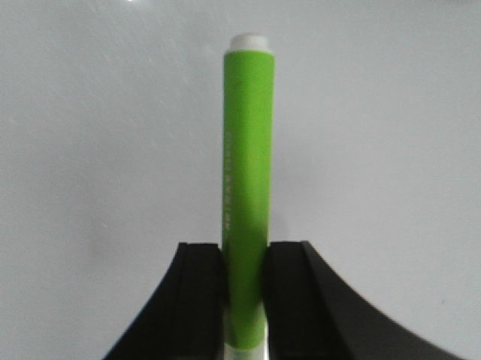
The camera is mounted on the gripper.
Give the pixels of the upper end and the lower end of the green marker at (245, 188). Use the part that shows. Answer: (248, 34) and (242, 349)
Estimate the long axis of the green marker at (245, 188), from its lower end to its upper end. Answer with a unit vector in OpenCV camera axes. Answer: [0.01, -0.98, -0.20]
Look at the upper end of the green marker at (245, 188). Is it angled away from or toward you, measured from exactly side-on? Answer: Toward me.
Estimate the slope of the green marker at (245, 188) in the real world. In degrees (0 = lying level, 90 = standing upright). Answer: 9 deg.
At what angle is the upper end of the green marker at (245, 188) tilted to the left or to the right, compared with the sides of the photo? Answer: To the right by 1 deg.
